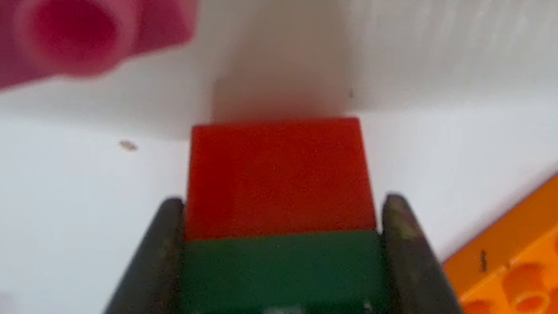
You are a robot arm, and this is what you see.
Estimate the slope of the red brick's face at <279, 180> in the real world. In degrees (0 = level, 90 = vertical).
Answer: 81 deg
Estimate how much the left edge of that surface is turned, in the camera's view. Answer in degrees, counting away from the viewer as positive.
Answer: -2
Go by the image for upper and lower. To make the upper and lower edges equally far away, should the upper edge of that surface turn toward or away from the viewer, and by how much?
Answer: turn it 30 deg toward the viewer
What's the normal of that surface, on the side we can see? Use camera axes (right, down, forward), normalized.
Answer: x=0.04, y=-0.52, z=-0.85
